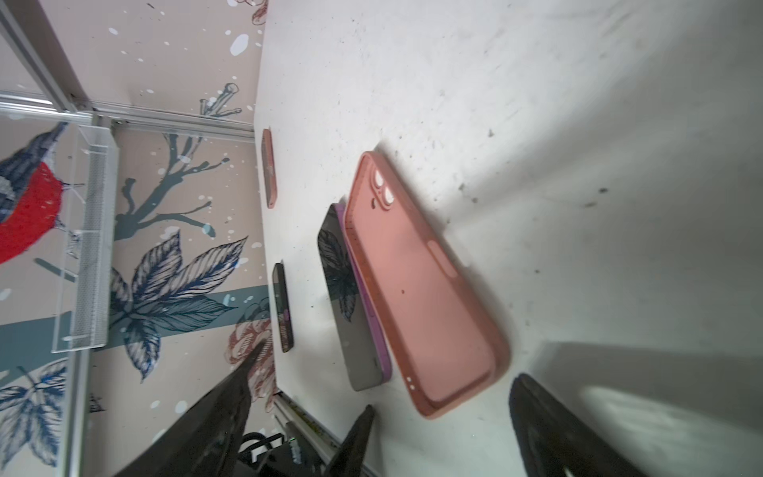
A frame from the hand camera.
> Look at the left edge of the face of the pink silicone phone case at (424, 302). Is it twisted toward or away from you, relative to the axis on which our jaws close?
away
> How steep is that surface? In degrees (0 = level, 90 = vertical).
1 degree
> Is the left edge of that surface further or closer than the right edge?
further
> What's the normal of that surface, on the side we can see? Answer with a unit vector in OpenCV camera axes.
[-0.86, 0.06, -0.51]
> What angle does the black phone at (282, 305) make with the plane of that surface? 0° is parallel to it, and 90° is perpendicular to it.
0 degrees
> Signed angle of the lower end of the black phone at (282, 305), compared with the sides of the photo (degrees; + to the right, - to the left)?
8
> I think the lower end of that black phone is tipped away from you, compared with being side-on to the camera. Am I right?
nope
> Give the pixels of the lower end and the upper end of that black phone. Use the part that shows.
(288, 351) and (276, 262)
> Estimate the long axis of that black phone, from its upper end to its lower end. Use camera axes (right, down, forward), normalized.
[0.27, 0.90, -0.34]
